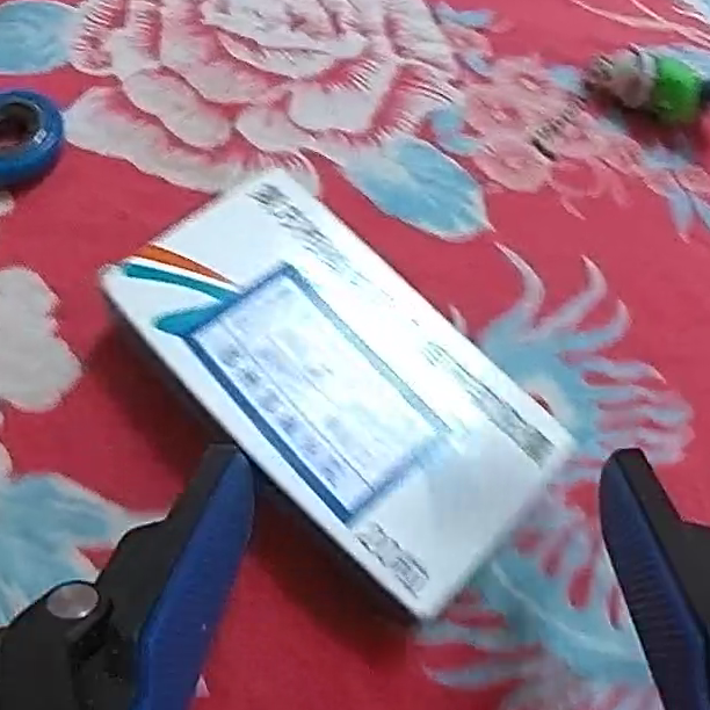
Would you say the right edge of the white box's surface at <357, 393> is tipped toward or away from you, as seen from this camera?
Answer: away
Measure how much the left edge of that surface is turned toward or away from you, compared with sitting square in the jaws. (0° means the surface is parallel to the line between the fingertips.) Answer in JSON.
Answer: {"direction": "toward", "degrees": 13}
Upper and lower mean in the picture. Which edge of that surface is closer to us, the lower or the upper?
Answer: lower
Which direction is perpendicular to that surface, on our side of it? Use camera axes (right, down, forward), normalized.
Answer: (0.15, -0.42, -0.90)
